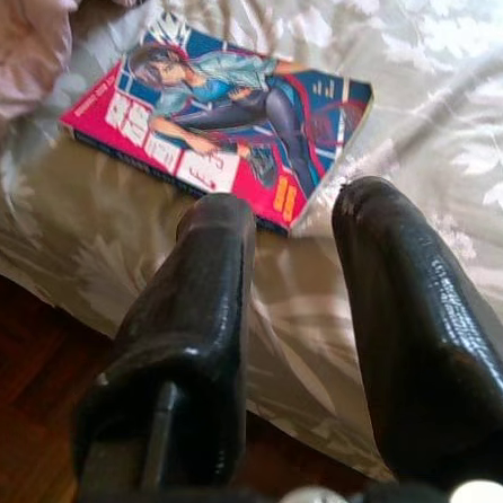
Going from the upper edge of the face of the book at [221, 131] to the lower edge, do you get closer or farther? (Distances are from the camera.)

closer

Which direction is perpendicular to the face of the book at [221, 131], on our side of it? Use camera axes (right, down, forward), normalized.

(-0.06, -0.49, -0.87)

